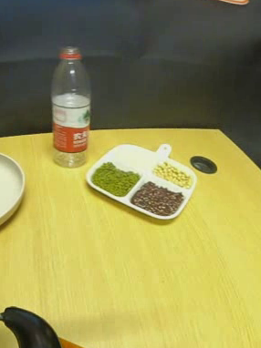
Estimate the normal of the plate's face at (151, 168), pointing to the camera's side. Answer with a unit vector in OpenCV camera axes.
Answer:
[0.13, -0.75, -0.65]
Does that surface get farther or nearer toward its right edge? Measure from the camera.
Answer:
farther
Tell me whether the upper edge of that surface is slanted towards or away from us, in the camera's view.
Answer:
away from us
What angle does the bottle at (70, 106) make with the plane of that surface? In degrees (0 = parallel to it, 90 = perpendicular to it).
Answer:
76 degrees
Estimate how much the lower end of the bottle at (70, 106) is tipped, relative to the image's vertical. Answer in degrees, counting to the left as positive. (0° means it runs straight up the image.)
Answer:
-1
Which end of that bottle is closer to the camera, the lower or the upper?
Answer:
the upper end
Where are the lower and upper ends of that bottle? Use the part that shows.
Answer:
(70, 166) and (68, 46)
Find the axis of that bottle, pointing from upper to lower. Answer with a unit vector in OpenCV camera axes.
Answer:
[-0.15, 0.89, 0.44]
